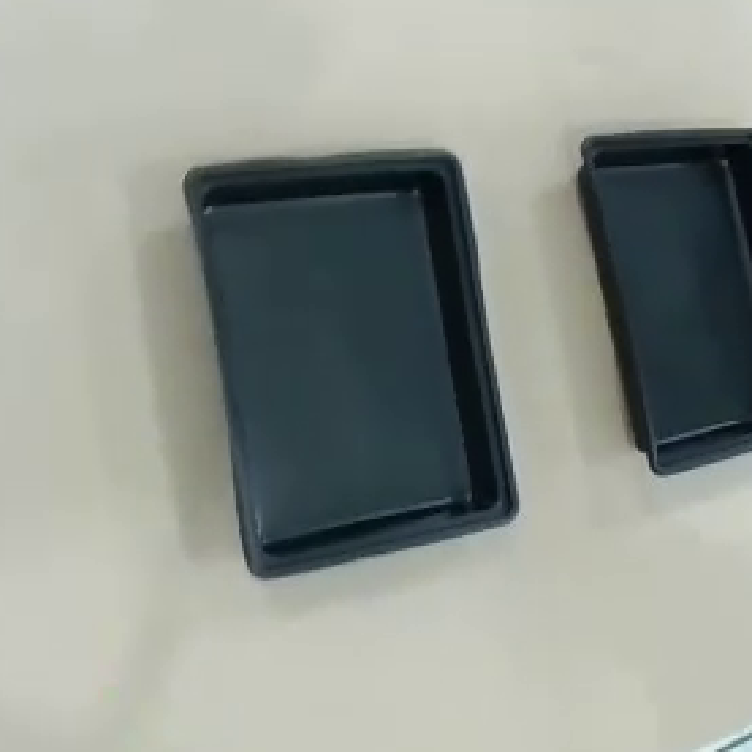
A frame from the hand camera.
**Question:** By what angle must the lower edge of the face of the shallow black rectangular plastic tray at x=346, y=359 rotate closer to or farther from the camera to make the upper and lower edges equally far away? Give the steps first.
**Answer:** Normal (right, down, forward): [0.33, -0.07, -0.94]
Result: turn it farther from the camera by 5 degrees

